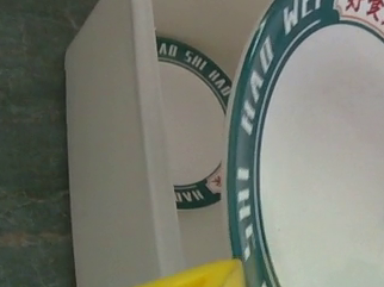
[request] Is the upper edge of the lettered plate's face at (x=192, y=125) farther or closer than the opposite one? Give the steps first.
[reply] Normal (right, down, forward): [0.52, -0.28, -0.80]
Result: Farther.
